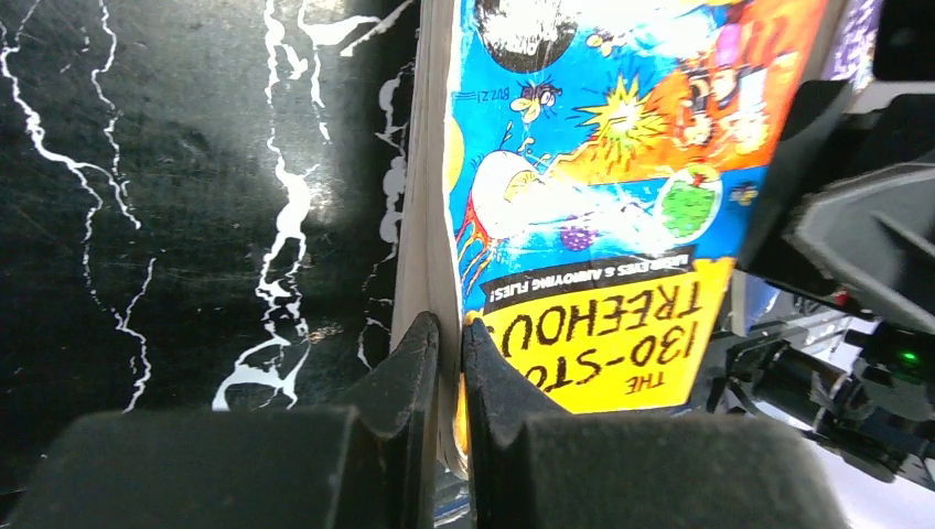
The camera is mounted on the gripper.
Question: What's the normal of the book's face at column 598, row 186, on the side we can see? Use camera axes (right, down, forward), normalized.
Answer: (0.34, 0.33, -0.88)

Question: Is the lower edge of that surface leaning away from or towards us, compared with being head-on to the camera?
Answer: Away from us

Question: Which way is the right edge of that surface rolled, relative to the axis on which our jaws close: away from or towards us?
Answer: Away from us

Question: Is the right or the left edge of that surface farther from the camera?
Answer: The right edge

